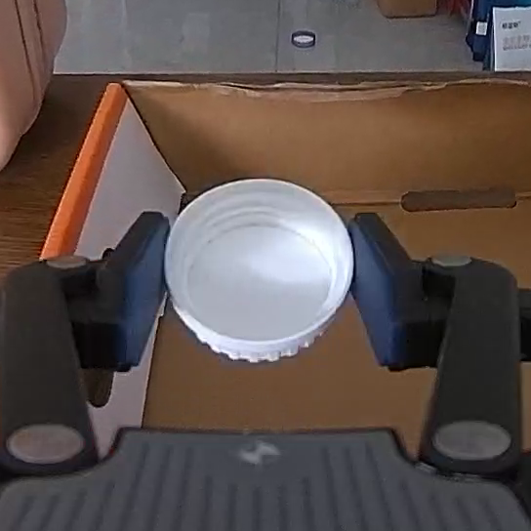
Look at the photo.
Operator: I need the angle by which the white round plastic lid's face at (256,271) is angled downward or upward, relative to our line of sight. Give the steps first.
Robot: Normal (right, down, forward): (0.04, -0.51, -0.86)
Result: up by 30 degrees
